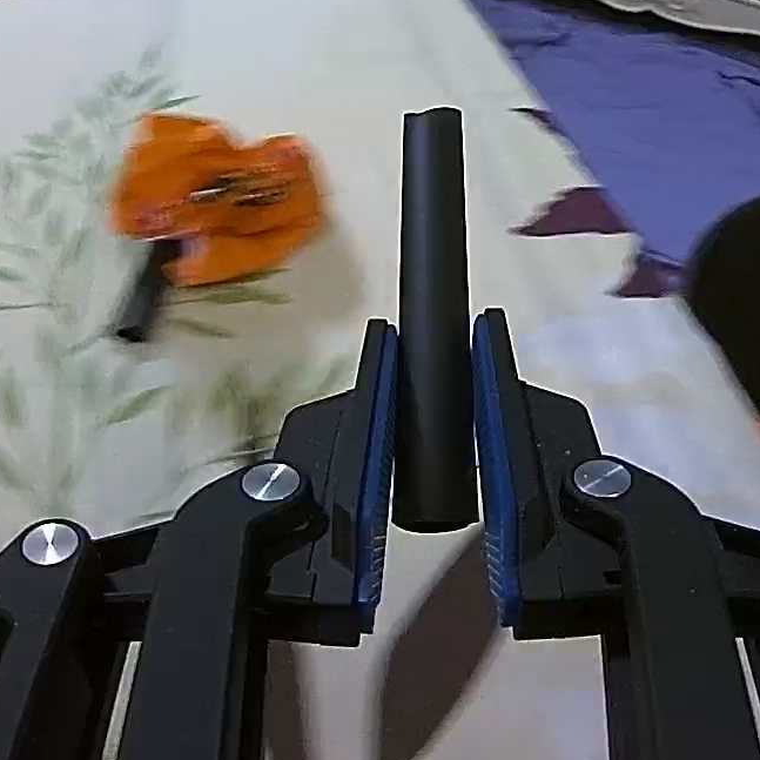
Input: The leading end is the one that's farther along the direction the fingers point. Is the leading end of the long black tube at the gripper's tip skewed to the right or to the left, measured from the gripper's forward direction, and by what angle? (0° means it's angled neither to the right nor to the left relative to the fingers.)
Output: Left by 1 degree.
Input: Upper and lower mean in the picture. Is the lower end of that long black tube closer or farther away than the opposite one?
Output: Closer.
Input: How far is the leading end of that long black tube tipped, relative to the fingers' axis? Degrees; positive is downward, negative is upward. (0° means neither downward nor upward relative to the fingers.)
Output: -36
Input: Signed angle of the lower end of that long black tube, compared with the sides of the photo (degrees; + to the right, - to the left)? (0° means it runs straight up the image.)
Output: 1
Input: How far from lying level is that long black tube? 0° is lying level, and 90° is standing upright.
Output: 12 degrees.
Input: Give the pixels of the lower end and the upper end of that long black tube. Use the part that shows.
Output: column 438, row 532 and column 432, row 108
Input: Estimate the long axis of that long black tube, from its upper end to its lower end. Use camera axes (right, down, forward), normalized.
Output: x=-0.03, y=0.93, z=-0.36
